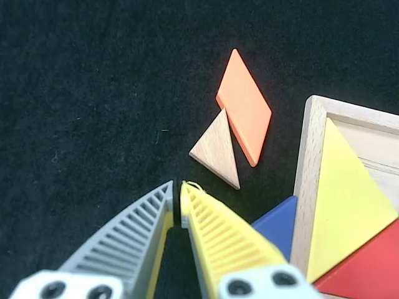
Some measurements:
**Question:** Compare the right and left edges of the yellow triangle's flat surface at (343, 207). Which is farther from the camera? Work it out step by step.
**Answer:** Normal (right, down, forward): [0.09, -0.27, -0.96]
Result: right

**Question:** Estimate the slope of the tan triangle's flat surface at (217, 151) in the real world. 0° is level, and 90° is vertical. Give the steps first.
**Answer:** Normal (right, down, forward): [0.16, -0.20, -0.97]
Up: [0.10, -0.24, -0.96]
Result: 4 degrees

